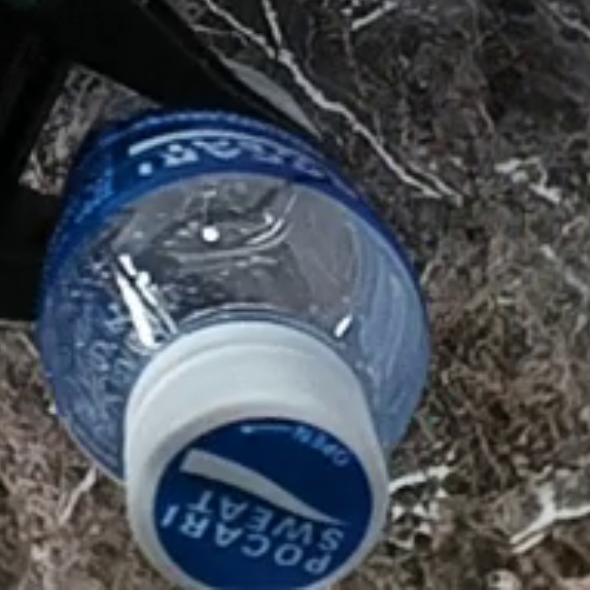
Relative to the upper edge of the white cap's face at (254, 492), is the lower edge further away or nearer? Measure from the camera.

further away

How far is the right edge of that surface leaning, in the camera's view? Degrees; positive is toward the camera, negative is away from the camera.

-5

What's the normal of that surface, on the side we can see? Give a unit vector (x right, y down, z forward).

(0.11, 0.32, -0.94)

